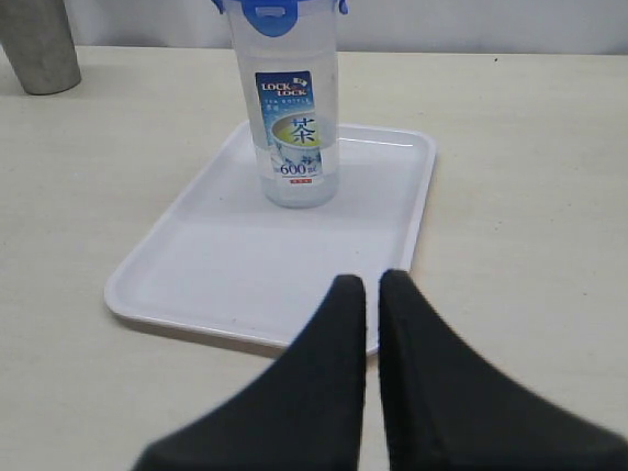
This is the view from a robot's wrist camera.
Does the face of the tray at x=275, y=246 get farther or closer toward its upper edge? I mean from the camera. farther
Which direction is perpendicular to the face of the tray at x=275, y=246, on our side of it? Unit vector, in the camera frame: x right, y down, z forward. (-0.05, -0.75, -0.66)
